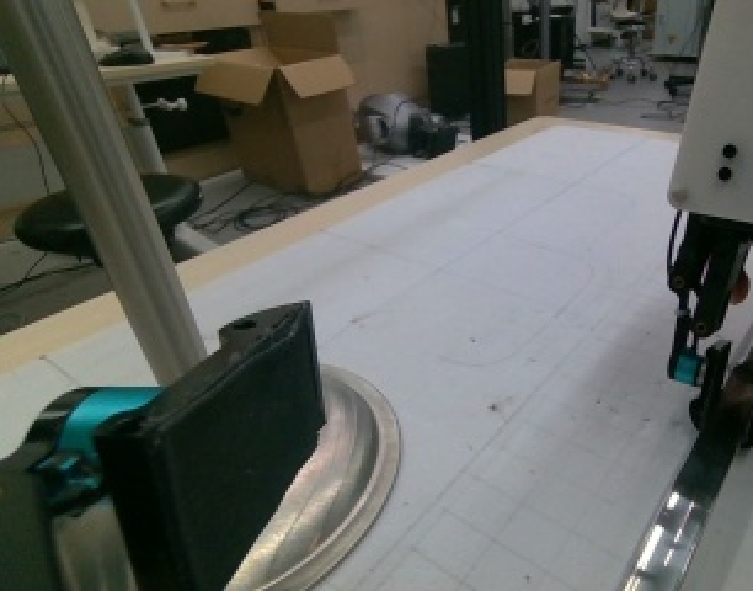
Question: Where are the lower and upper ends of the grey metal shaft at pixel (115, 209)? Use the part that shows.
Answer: (184, 377) and (24, 0)

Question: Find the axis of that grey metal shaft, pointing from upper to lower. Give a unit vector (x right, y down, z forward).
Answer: (0.15, 0.87, 0.46)

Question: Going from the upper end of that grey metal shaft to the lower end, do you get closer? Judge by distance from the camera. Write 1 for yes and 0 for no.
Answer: 0

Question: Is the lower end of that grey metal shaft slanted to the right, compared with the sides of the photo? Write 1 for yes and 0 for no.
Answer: 1

